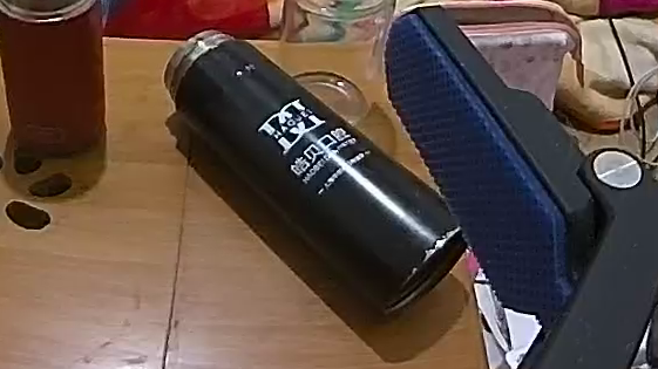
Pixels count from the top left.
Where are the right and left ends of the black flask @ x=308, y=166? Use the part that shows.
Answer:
x=438, y=281 and x=180, y=46
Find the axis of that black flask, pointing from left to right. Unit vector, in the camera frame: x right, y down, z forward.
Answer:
x=0.67, y=0.63, z=-0.40
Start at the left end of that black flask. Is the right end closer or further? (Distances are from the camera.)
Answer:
Closer.
